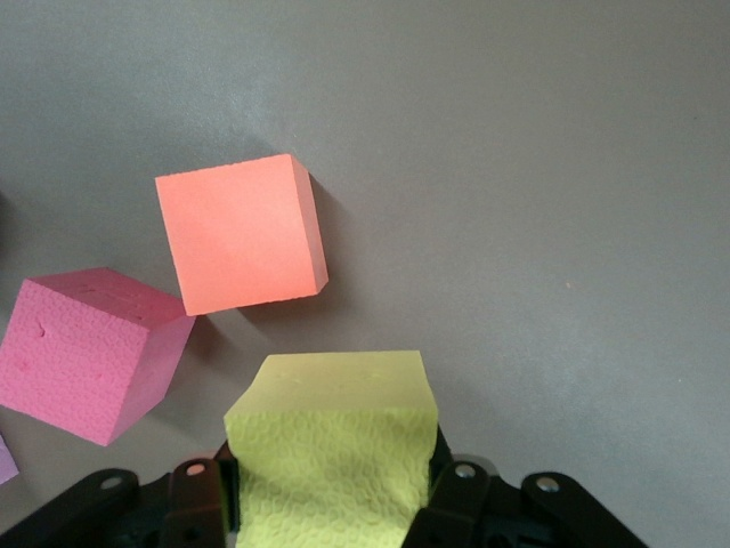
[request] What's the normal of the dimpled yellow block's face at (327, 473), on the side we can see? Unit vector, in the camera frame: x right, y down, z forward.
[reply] x=-0.02, y=0.07, z=-1.00
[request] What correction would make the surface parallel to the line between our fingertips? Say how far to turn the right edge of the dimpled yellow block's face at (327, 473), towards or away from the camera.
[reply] turn it away from the camera by 1°
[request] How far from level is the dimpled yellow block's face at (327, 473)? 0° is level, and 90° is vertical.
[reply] 1°
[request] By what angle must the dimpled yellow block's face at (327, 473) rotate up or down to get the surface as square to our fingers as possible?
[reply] 0°
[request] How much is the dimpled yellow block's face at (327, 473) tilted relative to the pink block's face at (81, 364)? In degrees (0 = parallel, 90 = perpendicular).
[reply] 1°
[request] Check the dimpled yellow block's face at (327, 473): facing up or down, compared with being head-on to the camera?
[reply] down
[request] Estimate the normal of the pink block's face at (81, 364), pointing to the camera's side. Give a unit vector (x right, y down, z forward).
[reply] x=0.00, y=0.06, z=-1.00
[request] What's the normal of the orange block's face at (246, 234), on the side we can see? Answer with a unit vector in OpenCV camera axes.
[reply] x=0.00, y=0.09, z=-1.00
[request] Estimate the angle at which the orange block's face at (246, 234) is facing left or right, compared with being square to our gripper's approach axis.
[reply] 0°
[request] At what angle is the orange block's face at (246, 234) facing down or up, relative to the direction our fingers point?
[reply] down by 1°
